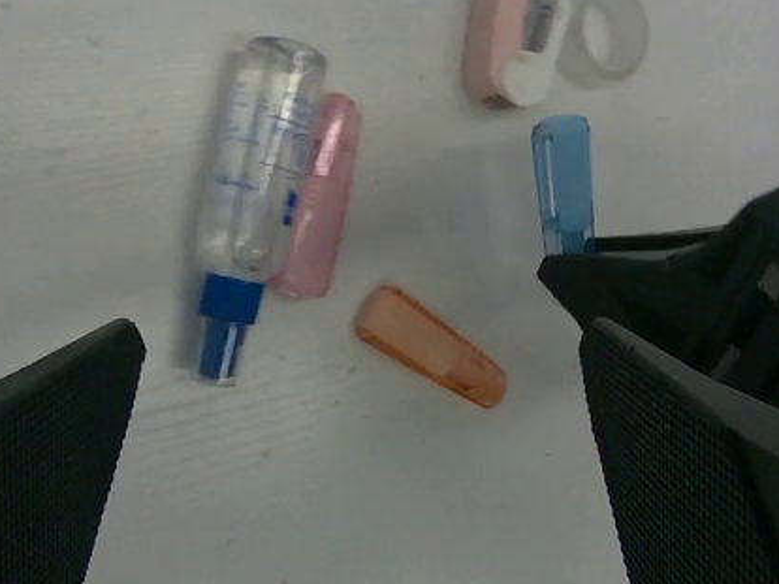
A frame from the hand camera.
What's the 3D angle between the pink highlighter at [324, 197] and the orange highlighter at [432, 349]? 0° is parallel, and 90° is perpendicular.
71 deg

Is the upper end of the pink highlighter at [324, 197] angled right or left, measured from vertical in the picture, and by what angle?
11 deg right

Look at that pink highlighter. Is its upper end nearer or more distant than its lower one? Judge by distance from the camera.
more distant

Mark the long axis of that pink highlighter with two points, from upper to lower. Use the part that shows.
[344, 95] and [304, 299]

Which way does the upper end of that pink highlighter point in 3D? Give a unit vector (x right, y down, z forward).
(0.17, -0.98, 0.10)

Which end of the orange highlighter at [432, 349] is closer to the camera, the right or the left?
left

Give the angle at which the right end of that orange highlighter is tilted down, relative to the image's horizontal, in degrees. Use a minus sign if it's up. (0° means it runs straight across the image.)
35

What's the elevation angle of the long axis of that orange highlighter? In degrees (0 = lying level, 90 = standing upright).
3 deg

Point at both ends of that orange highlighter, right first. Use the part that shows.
[502, 398] and [364, 301]

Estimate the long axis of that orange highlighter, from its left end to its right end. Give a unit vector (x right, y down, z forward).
(0.70, 0.51, 0.50)

